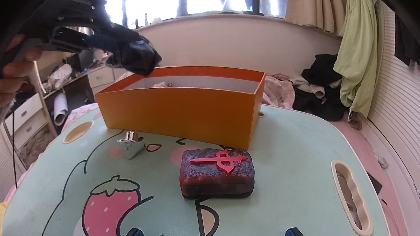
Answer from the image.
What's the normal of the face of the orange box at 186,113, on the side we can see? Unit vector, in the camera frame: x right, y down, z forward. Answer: [-0.33, 0.50, -0.80]
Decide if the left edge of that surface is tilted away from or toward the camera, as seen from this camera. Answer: away
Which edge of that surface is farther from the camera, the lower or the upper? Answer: lower
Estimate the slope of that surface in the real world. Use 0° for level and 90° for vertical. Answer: 85°
